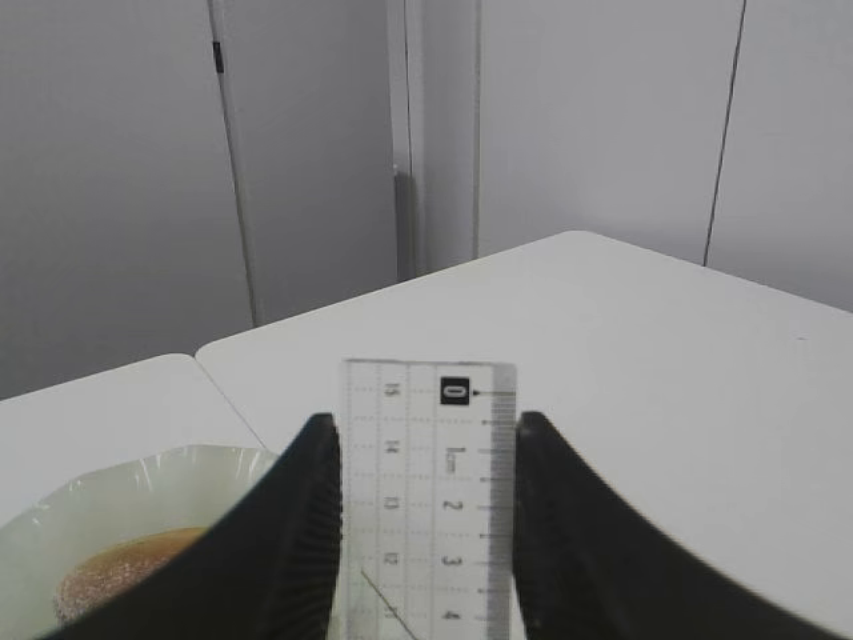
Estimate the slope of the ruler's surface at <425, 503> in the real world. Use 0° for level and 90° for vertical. 71 degrees
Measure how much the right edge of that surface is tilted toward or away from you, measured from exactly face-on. toward by 10 degrees
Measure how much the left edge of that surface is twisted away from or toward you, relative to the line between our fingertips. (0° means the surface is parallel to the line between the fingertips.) away by 11 degrees
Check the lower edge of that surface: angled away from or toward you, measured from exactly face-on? away
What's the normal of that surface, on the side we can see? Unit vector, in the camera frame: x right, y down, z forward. (-0.16, 0.12, -0.98)
